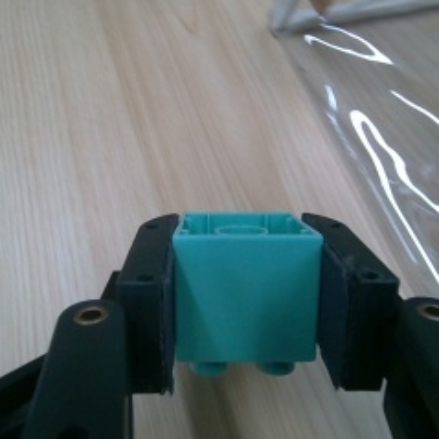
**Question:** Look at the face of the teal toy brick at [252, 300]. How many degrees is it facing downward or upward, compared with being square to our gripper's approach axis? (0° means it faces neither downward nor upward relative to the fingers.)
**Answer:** 16 deg up.

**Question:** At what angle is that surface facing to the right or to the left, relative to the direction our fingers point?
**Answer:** 1 deg left.

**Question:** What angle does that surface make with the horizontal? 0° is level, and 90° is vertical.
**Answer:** 31 deg.

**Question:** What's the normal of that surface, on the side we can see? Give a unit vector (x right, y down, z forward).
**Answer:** [0.02, 0.04, -1.00]

